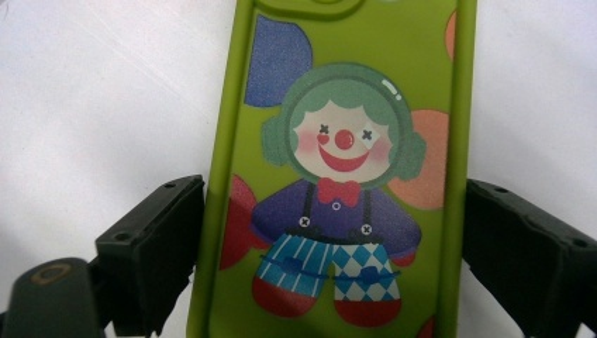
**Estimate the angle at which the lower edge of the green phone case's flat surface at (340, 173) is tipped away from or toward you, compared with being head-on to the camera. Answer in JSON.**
{"direction": "toward", "degrees": 6}

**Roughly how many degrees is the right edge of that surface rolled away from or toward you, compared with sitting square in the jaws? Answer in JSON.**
{"direction": "toward", "degrees": 2}

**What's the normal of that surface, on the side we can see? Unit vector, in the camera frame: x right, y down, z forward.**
x=-0.02, y=-0.12, z=-0.99

